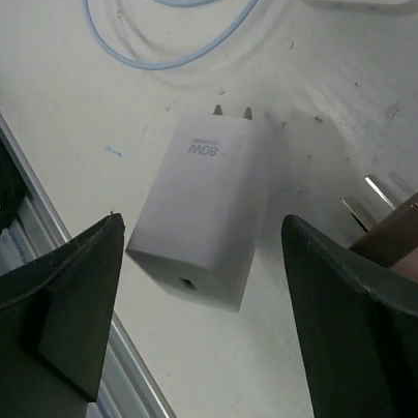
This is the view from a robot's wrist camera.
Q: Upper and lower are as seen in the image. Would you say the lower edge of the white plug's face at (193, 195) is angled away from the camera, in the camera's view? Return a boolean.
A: false
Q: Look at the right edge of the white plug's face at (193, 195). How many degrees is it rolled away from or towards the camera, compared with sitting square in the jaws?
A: 19° towards
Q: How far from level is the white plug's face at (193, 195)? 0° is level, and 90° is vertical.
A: 38°
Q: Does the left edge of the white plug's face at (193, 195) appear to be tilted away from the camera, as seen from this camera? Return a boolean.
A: true
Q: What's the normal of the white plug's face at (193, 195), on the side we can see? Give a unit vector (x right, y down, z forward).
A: (-0.32, -0.39, -0.87)
